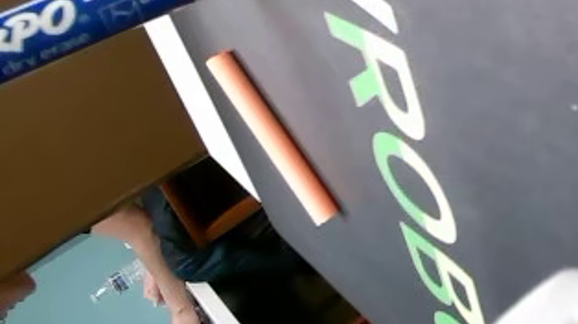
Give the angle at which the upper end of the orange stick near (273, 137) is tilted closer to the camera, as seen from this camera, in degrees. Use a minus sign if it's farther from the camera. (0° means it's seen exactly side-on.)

-6

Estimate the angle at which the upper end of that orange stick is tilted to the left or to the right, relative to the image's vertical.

35° to the left.

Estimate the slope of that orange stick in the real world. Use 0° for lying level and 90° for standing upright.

1°.

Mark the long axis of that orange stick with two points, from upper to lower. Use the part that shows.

(215, 54) and (330, 219)

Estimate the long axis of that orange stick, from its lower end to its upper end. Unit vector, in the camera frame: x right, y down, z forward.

(-0.57, -0.82, 0.06)

